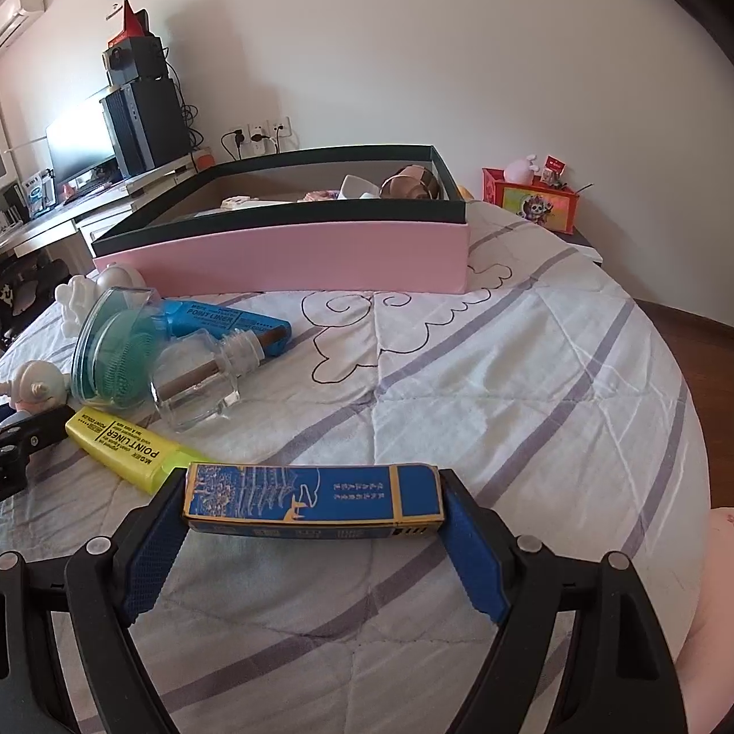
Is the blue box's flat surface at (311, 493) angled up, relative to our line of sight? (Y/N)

Y

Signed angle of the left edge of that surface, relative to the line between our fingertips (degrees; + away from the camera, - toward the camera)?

1

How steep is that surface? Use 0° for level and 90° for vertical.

9 deg

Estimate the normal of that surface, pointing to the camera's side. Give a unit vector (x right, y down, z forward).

x=0.10, y=-0.73, z=-0.68

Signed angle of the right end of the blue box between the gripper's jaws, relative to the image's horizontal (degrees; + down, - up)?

2

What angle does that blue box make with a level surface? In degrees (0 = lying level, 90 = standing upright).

9 deg

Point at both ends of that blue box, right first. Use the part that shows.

(445, 501) and (182, 494)

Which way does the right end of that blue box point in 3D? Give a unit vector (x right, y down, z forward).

x=0.99, y=0.02, z=0.12

